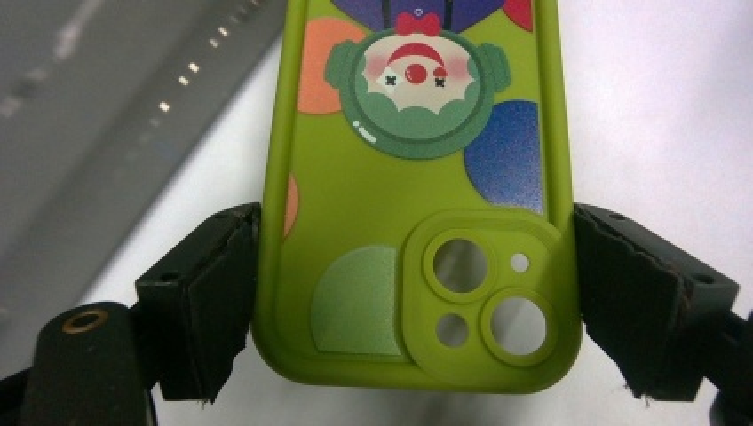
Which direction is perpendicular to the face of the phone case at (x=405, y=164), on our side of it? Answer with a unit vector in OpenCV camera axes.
x=-0.04, y=-0.23, z=-0.97
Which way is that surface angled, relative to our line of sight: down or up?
up
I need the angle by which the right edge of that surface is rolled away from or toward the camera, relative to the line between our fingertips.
2° toward
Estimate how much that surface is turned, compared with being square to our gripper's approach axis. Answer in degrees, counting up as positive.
31
